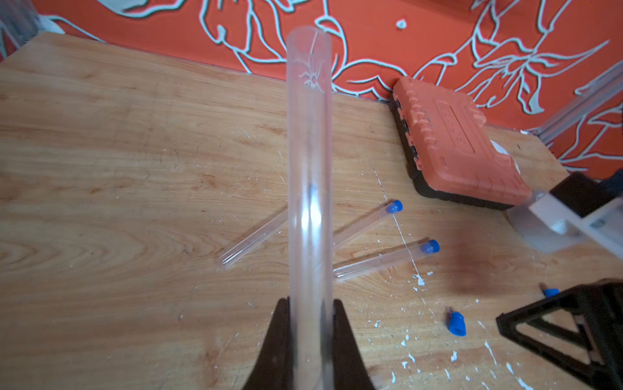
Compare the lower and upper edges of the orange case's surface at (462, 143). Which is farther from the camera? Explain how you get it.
Normal (right, down, forward): [0.23, -0.53, -0.81]
Result: The upper edge.
